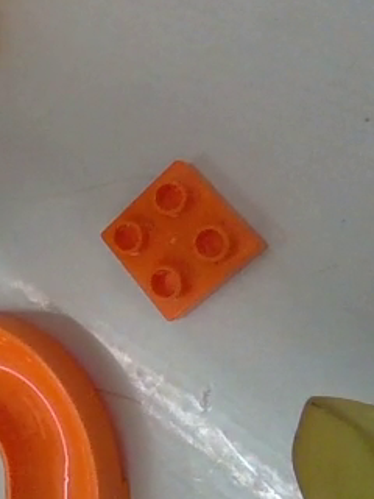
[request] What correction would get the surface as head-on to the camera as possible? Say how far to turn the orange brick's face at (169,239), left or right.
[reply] turn it right by 22 degrees
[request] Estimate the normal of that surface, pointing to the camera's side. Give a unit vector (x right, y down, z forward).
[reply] x=-0.34, y=-0.02, z=-0.94
